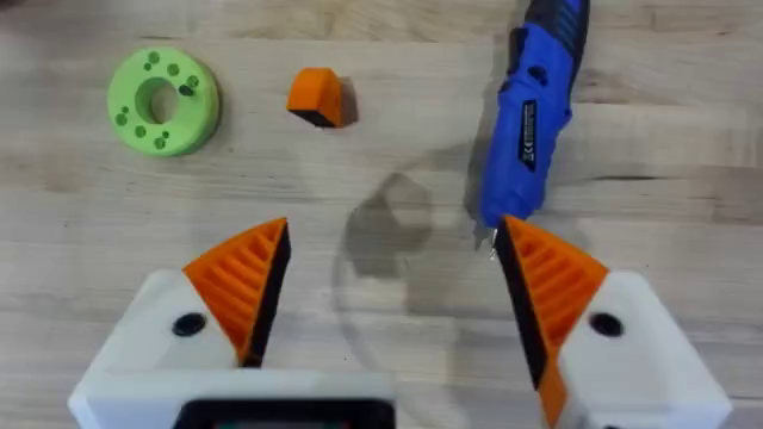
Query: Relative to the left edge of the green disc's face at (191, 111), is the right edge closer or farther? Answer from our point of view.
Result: Closer
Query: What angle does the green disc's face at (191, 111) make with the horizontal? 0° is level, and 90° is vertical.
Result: 0 deg
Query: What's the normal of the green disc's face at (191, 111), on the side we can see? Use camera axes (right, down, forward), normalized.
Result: (-0.10, 0.06, -0.99)
